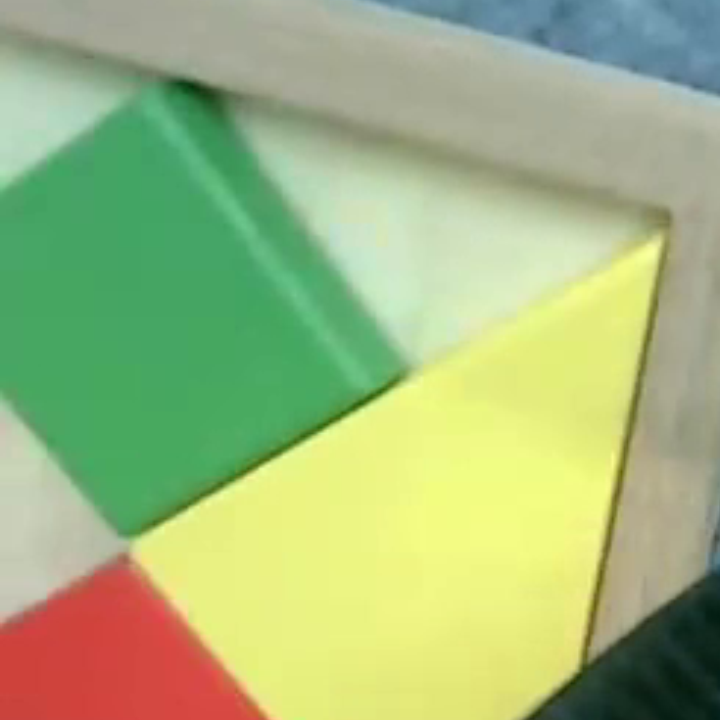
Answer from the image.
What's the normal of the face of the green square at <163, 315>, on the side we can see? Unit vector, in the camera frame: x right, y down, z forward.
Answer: x=-0.44, y=0.33, z=-0.84
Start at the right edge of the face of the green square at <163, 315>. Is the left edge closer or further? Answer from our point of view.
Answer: Further
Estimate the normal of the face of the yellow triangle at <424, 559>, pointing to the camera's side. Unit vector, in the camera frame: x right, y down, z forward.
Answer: x=-0.41, y=0.33, z=-0.85
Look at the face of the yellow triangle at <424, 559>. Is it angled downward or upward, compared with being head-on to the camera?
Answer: Downward
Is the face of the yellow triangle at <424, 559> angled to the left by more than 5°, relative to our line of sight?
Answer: Yep
